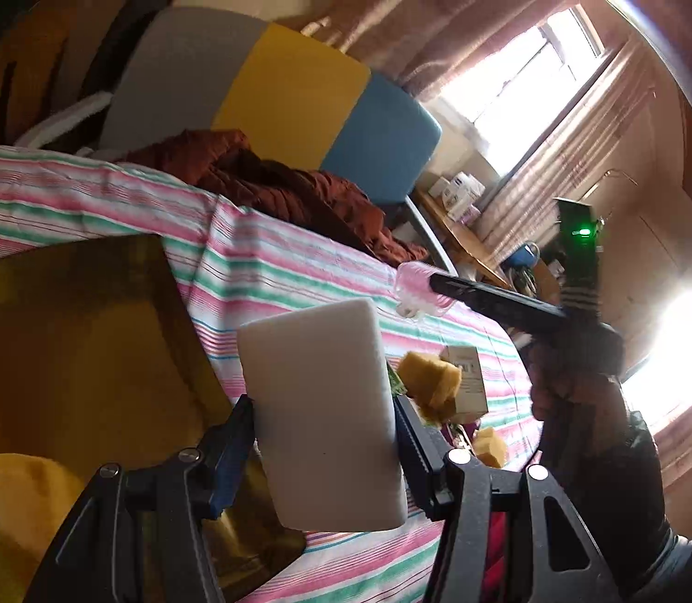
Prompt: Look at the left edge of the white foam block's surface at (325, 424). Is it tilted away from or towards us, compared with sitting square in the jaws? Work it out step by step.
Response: Normal (right, down, forward): x=-0.18, y=-0.14, z=-0.97
Line between the fingertips: x=1.00, y=0.01, z=0.09
Result: away

